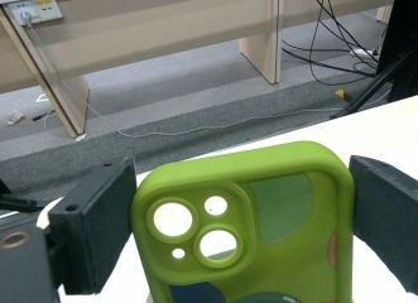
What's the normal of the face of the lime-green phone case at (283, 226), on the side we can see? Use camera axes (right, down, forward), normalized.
x=-0.01, y=0.26, z=-0.97
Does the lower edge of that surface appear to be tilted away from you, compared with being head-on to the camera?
yes
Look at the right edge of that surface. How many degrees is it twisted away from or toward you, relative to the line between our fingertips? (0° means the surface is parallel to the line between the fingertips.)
1° away
